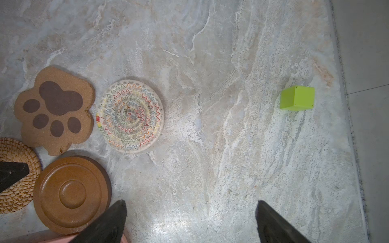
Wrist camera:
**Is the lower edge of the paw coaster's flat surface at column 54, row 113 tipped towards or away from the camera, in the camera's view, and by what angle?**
6 degrees towards

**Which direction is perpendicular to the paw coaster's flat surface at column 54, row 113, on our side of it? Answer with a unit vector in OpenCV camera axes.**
x=0.08, y=-0.05, z=-1.00

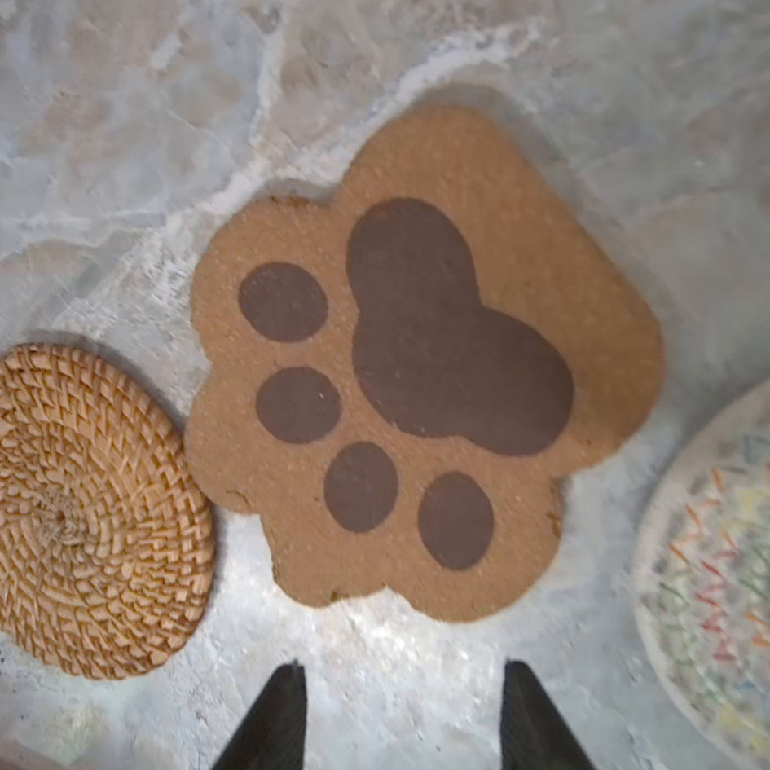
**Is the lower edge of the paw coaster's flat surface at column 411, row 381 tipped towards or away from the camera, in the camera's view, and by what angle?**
11 degrees away

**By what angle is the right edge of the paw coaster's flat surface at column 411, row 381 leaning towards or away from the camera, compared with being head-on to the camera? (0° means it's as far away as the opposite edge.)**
13 degrees towards

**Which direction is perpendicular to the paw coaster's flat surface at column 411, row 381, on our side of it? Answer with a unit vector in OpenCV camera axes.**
x=-0.26, y=0.20, z=-0.94

